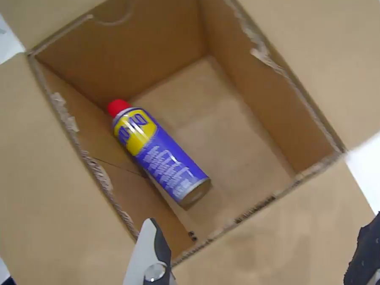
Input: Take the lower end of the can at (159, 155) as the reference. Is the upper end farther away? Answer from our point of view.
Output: yes
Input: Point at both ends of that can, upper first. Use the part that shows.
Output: (113, 100) and (197, 200)
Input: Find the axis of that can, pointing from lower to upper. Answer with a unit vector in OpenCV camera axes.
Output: x=-0.58, y=-0.69, z=0.43
